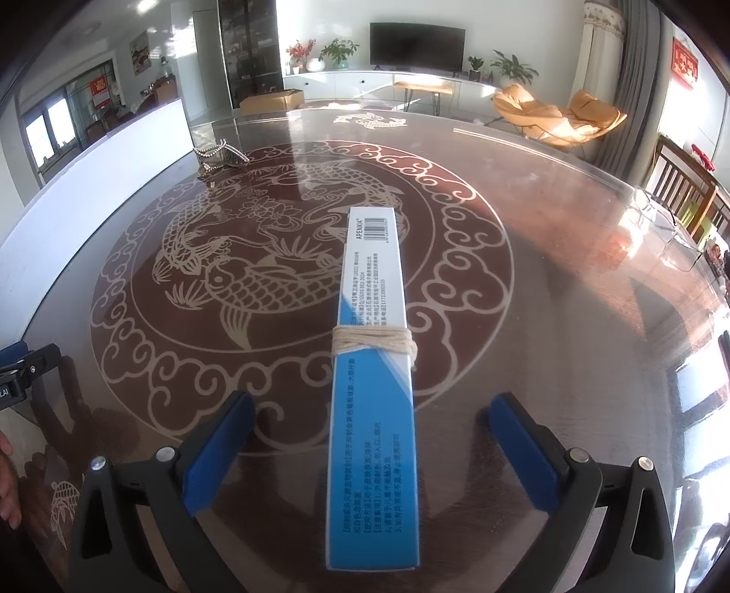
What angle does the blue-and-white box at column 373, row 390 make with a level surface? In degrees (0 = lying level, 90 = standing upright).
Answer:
6°
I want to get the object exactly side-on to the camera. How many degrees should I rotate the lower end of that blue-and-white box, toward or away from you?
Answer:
turn it 42° away from me
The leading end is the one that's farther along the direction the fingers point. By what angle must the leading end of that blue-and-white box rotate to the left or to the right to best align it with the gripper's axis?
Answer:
turn it 1° to the right
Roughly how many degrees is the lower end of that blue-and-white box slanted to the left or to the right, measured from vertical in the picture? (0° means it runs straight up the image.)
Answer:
1° to the right
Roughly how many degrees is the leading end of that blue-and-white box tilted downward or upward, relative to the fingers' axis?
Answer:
34° upward
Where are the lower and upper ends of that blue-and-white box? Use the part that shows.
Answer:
column 376, row 572 and column 370, row 205
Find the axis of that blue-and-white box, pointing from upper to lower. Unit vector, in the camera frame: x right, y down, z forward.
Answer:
x=0.00, y=0.71, z=-0.70
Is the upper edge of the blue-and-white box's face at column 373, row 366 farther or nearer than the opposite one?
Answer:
farther
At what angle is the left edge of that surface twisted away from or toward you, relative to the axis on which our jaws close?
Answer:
0°
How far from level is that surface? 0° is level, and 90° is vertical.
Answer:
4°
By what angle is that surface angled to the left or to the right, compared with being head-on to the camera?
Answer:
1° to the right
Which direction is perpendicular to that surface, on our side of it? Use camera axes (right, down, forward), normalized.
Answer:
x=-0.01, y=-0.68, z=-0.73
